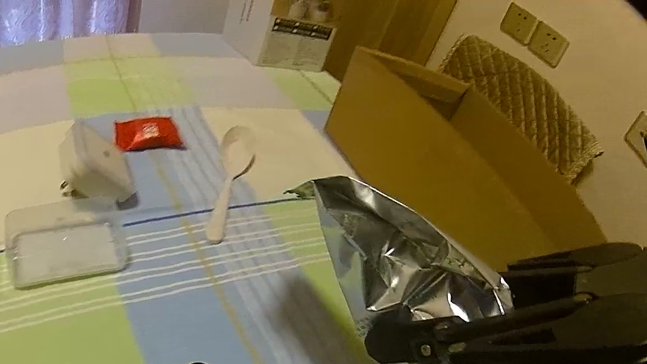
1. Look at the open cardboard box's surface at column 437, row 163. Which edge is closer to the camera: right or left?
The right edge.
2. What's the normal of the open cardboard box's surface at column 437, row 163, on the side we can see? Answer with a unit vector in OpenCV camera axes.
x=-0.84, y=0.01, z=-0.54
